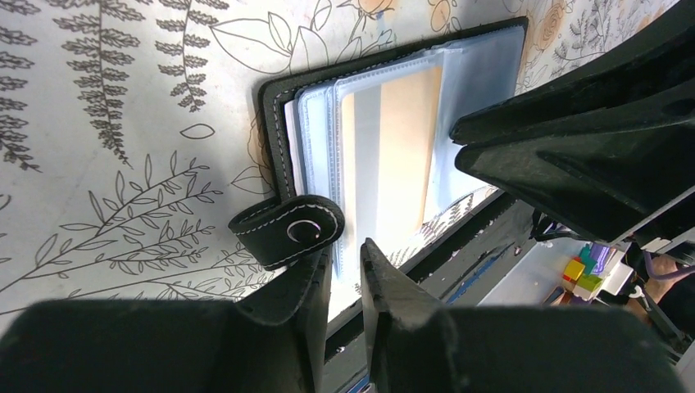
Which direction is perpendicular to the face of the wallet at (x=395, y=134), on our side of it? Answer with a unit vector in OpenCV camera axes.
[0.66, 0.42, -0.63]
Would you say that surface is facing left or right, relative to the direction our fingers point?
Right
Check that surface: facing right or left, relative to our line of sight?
Right
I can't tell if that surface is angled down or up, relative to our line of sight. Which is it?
Down
